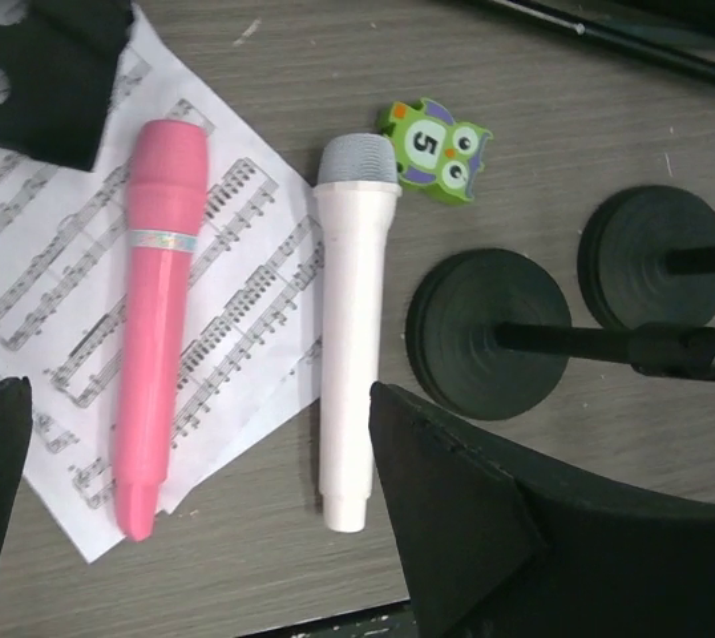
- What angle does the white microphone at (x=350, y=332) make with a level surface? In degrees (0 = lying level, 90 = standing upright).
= 5°
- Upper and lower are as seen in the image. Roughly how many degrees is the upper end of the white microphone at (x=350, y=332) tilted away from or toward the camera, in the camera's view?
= 7° toward
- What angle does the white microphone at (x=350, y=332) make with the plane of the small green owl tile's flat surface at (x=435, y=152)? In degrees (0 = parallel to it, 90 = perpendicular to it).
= 4°
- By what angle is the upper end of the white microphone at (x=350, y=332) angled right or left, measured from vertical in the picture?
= 2° right
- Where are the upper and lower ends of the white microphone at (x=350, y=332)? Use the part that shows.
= (x=358, y=134) and (x=341, y=532)
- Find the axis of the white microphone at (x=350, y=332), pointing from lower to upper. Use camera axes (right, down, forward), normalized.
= x=0.04, y=-1.00, z=-0.08
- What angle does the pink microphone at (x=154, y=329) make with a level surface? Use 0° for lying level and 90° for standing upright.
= 5°
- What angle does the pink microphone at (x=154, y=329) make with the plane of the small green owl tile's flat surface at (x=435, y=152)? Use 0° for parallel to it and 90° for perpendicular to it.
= 4°
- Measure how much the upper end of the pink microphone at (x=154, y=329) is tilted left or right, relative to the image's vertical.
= 6° right
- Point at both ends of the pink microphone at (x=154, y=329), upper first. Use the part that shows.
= (x=175, y=121) and (x=133, y=540)
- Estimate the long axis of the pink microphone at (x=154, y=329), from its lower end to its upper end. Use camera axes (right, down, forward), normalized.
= x=0.12, y=-0.99, z=-0.04
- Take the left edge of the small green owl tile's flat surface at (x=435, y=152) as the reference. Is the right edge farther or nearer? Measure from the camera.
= farther
